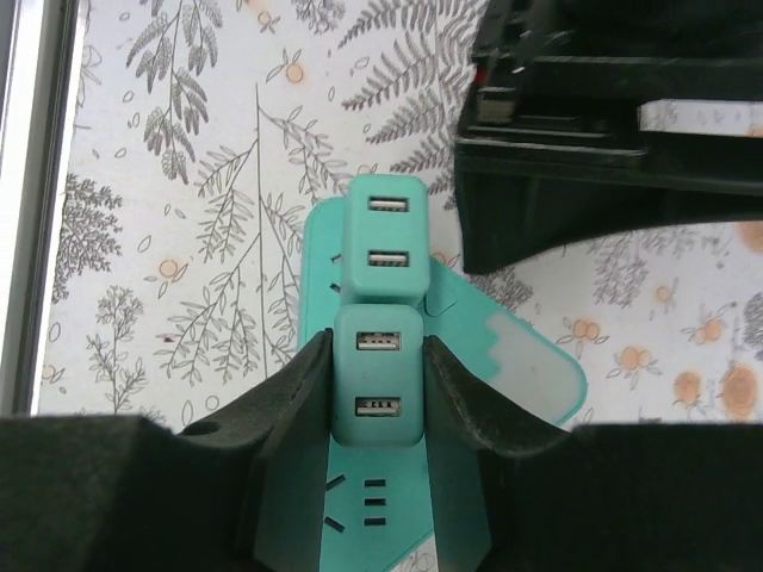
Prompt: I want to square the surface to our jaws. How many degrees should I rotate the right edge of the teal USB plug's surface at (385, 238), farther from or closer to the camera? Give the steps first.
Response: Normal (right, down, forward): [0.11, -0.24, -0.97]
Line between the fingertips: [1.00, 0.00, -0.01]
Result: Turn it 7° closer to the camera.

